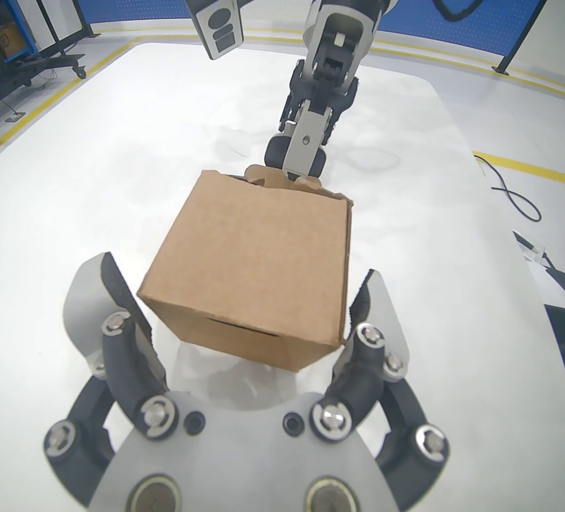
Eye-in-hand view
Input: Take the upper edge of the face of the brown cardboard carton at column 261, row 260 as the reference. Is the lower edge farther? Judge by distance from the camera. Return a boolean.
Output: false
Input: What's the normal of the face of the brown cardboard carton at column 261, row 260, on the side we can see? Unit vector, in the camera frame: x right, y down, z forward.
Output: [0.16, -0.56, -0.81]
